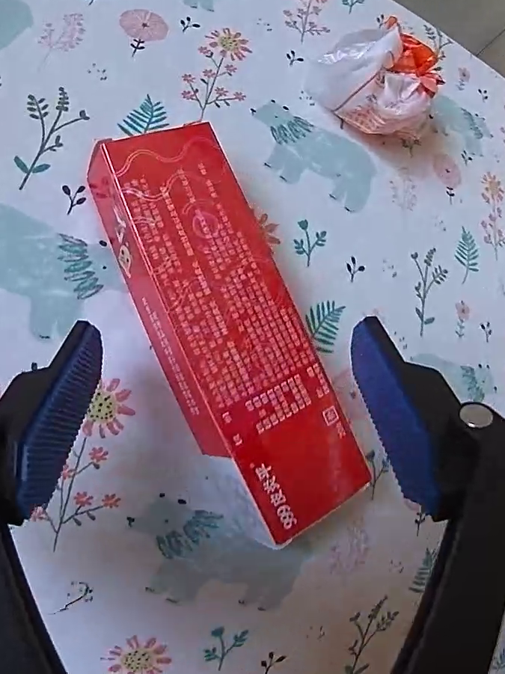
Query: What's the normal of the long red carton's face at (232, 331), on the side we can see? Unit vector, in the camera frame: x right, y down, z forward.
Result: [0.41, -0.14, -0.90]
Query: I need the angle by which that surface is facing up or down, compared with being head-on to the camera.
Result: Up by 9 degrees
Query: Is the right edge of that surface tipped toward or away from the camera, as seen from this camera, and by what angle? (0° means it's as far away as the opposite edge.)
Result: Away by 22 degrees
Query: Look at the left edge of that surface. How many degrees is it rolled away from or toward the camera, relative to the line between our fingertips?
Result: Toward by 21 degrees
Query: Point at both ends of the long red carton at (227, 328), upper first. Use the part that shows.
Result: (138, 125) and (324, 526)
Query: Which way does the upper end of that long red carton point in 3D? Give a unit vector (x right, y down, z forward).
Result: [-0.42, -0.91, -0.05]
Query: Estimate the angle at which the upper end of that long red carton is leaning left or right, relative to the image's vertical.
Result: Left by 25 degrees
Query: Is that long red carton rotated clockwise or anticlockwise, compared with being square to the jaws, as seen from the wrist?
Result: Anticlockwise
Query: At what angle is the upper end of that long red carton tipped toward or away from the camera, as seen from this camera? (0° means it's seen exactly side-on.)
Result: Toward by 1 degree
